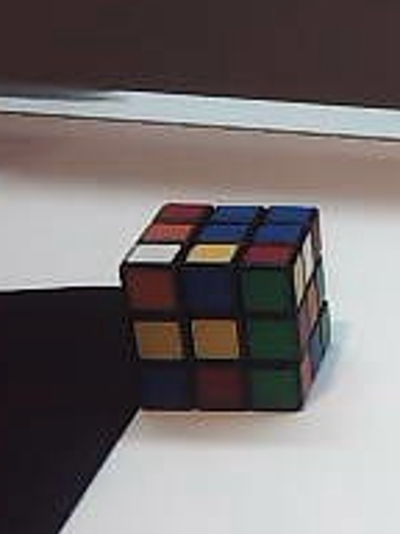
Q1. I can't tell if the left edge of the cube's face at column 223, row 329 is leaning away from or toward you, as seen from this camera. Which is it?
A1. Away from me.

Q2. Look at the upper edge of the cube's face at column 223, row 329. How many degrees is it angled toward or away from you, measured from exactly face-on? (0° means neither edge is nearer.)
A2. 28° toward me.

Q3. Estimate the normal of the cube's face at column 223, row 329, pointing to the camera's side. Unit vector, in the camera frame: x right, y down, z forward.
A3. [-0.24, 0.42, -0.88]

